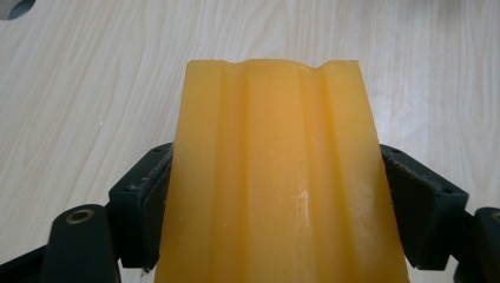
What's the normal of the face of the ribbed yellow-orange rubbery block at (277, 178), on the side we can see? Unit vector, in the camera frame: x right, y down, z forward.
[-0.01, -0.36, -0.93]
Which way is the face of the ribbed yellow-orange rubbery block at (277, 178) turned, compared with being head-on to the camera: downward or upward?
Up.
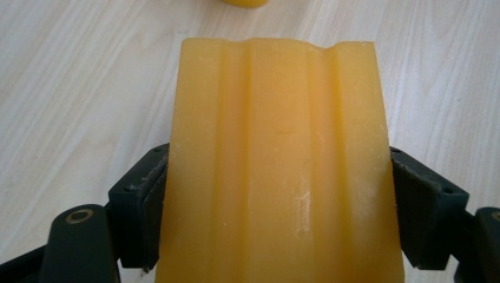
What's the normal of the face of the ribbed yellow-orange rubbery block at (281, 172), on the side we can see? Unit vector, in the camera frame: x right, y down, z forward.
[-0.01, -0.26, -0.97]
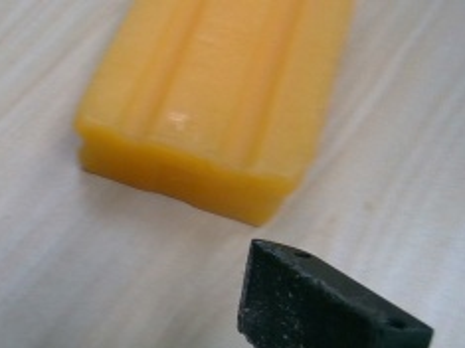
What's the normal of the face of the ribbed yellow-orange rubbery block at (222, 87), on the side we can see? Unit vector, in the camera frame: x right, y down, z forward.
[0.24, -0.52, -0.82]
